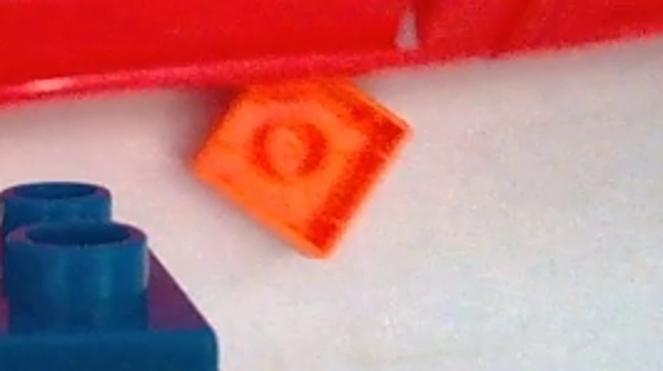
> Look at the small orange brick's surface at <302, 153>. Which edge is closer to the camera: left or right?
left
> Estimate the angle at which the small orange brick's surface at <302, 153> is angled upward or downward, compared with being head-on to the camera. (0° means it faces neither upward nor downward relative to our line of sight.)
up by 4 deg
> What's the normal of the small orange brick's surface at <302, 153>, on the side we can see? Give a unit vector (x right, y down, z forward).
[0.40, -0.04, -0.91]
